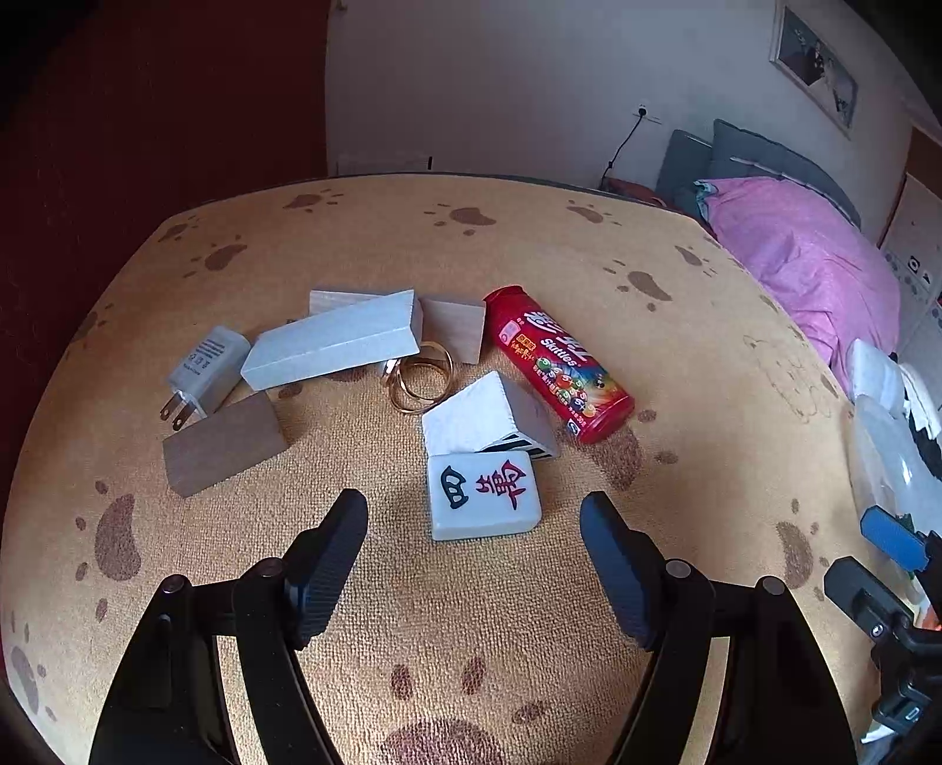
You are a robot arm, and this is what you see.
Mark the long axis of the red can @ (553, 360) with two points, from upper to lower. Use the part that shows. (489, 293) and (615, 430)
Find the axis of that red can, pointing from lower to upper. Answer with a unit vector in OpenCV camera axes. [-0.52, -0.70, 0.49]
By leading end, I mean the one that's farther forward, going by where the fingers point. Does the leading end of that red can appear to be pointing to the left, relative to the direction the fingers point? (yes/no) Yes
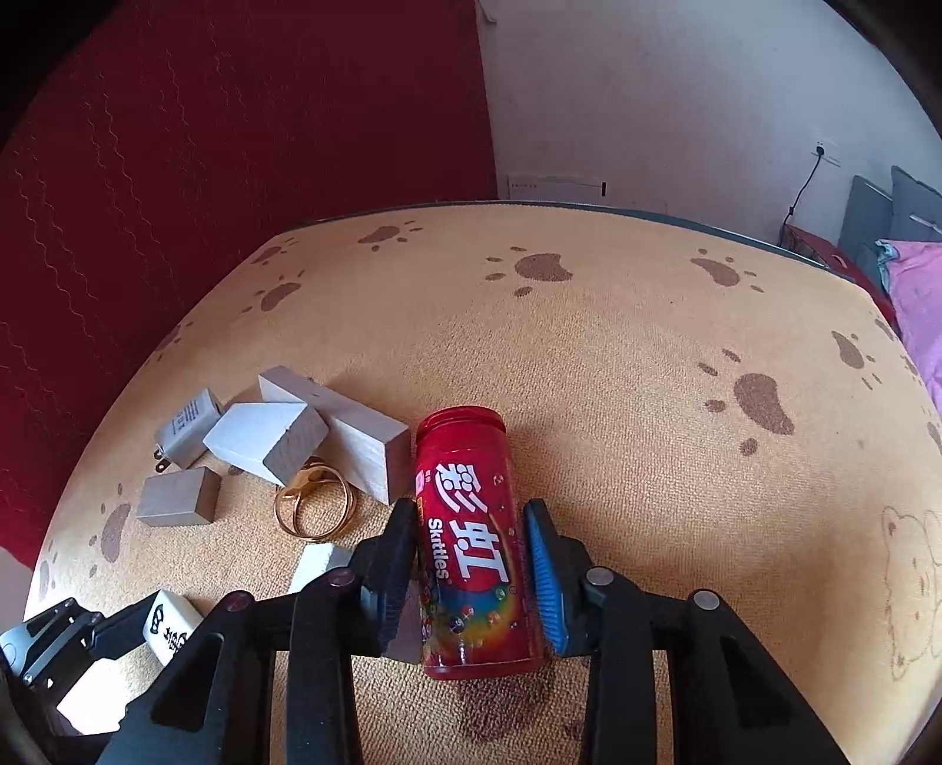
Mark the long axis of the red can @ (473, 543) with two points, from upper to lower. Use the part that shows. (457, 406) and (489, 677)
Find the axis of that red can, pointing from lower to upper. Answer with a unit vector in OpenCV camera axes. [-0.11, -0.74, 0.67]
